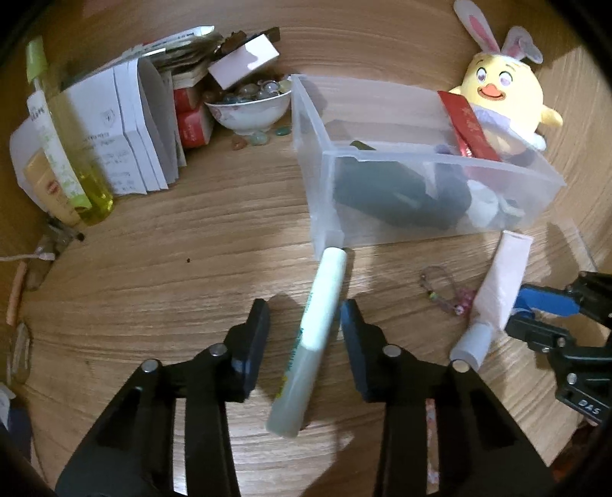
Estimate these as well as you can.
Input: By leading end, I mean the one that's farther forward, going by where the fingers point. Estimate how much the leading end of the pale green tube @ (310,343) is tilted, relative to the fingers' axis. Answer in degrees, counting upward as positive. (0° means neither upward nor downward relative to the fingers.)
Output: 39
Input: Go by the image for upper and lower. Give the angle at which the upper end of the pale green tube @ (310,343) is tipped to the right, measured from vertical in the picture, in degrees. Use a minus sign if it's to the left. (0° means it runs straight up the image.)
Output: 17
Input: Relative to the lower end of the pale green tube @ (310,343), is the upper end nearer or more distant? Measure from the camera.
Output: more distant
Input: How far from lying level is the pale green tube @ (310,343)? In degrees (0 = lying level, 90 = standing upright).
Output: 1 degree
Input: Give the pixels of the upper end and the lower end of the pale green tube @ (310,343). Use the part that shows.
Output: (337,247) and (280,436)
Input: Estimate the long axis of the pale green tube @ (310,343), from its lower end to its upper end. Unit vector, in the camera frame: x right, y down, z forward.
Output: [0.28, -0.78, 0.56]
